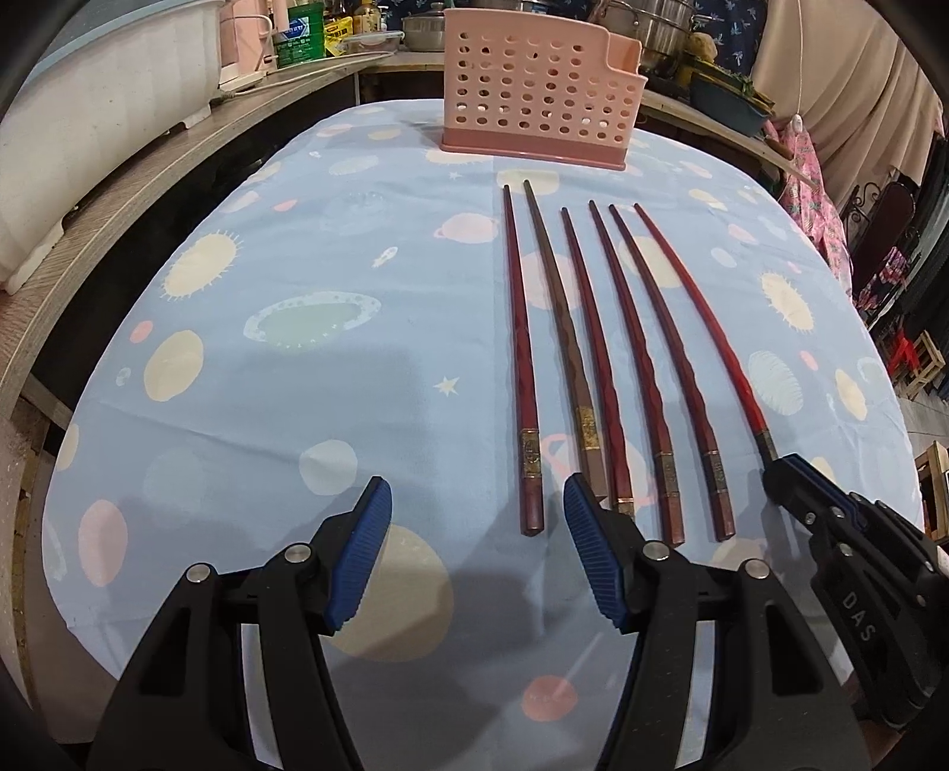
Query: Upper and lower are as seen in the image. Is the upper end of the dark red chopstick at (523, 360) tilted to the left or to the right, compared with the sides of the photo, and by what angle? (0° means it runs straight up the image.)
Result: left by 5 degrees
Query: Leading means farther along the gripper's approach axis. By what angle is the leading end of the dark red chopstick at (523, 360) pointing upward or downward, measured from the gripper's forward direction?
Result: up by 43 degrees
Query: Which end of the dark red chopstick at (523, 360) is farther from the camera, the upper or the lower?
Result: upper
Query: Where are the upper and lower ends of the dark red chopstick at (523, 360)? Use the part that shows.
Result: (505, 185) and (533, 535)
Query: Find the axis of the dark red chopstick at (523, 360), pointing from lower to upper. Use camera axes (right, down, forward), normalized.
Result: x=0.01, y=-0.85, z=0.53
